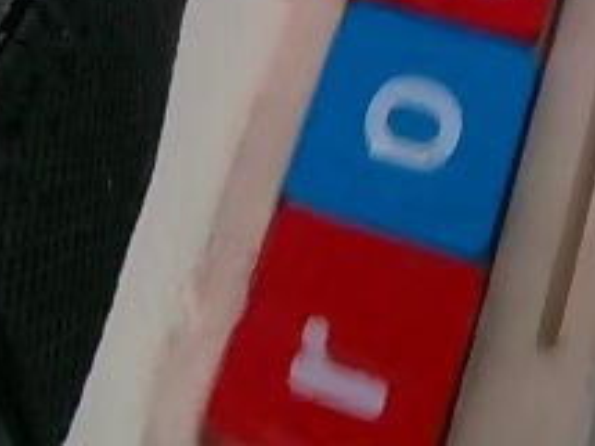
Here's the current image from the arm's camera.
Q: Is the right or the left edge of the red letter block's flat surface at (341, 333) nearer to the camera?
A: Right
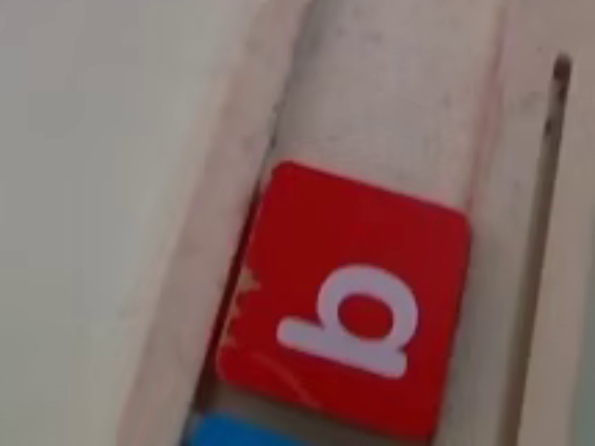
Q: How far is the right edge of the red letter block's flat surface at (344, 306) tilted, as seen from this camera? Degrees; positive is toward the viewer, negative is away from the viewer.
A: -4
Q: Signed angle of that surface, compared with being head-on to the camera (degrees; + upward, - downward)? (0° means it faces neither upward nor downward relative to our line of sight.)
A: 9
